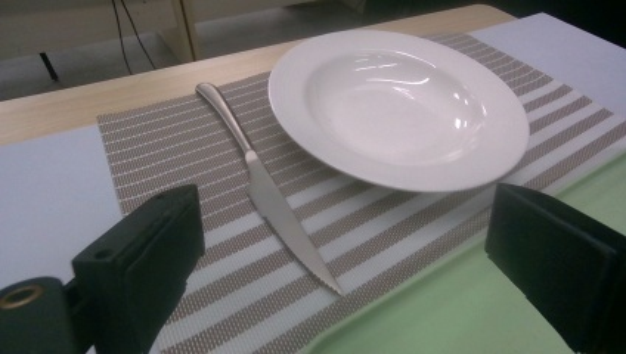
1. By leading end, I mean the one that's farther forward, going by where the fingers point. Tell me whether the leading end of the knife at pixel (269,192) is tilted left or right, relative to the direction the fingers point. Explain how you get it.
Ends: upper (206,80); lower (330,301)
Axis, lower to upper (right, down, forward): [-0.48, -0.70, 0.53]
Fingers: [0.00, -0.30, 0.95]
Result: left
